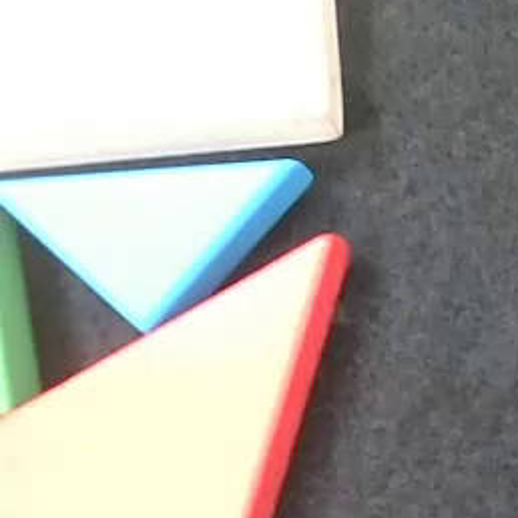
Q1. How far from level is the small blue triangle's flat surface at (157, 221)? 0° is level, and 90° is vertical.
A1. 2 deg.

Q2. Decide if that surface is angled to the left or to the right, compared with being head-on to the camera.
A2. Left.

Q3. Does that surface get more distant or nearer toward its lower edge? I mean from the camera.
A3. Nearer.

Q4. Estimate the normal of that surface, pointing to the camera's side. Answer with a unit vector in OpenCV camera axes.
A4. x=-0.40, y=-0.26, z=-0.88

